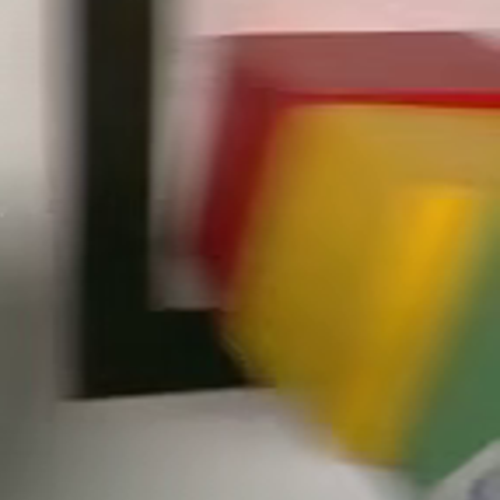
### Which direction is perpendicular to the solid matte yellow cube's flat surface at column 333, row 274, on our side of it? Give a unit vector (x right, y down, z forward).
x=-0.95, y=-0.07, z=-0.32

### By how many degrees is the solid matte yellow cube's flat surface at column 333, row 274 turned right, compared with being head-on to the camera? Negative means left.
-69

